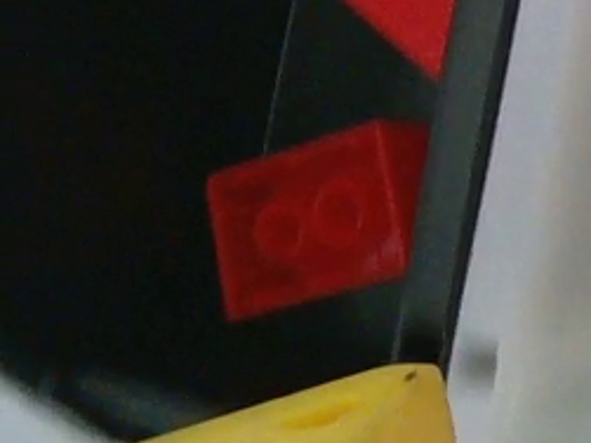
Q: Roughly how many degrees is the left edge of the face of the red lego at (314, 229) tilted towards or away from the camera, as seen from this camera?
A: away from the camera by 39°
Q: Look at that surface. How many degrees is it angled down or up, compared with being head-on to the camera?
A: down by 4°
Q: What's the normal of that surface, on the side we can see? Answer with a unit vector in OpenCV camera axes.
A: x=-0.64, y=0.04, z=-0.76
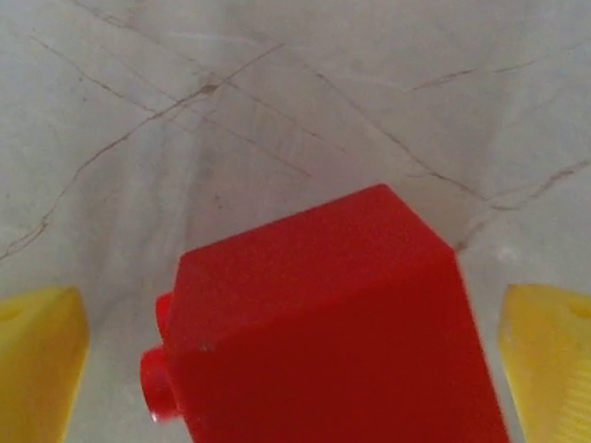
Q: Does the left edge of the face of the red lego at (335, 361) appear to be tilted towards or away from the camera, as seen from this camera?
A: towards the camera
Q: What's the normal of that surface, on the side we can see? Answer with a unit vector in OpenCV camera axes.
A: x=0.10, y=0.33, z=-0.94
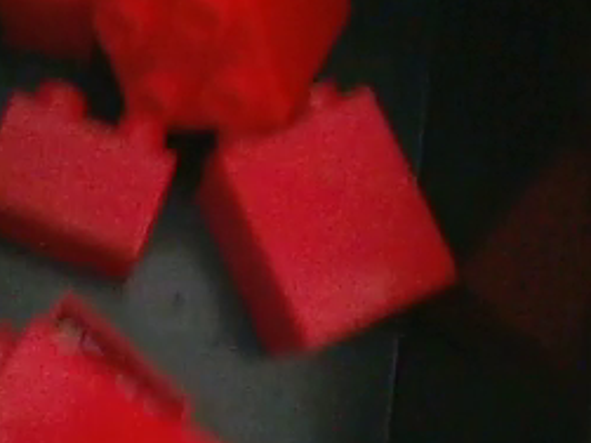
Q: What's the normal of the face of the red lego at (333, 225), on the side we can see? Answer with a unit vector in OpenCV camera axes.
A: x=0.23, y=-0.19, z=-0.95
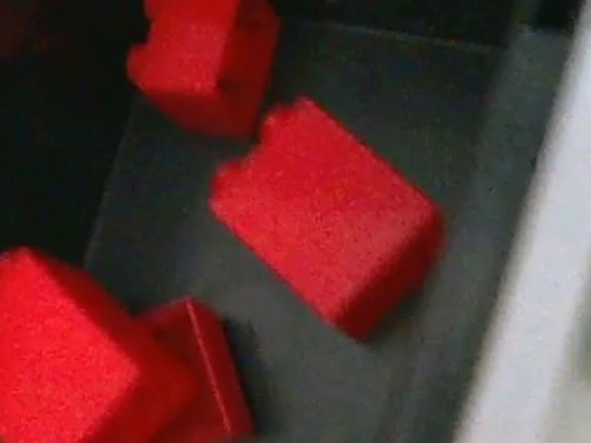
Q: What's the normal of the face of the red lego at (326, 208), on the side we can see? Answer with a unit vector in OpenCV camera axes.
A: x=-0.23, y=-0.23, z=-0.95
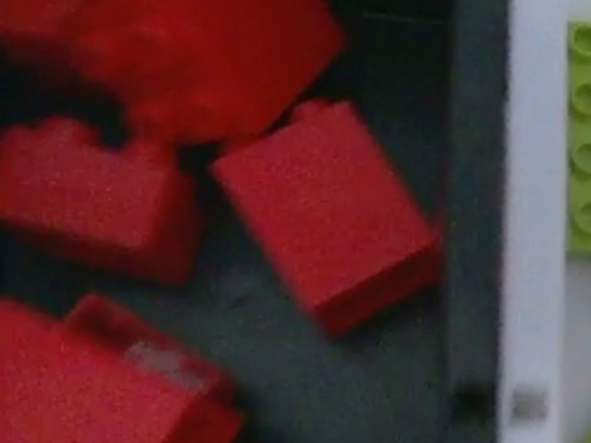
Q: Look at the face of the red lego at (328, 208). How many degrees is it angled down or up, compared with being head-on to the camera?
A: up by 17°
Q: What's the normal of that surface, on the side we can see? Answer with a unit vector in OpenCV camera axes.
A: x=-0.15, y=-0.28, z=-0.95
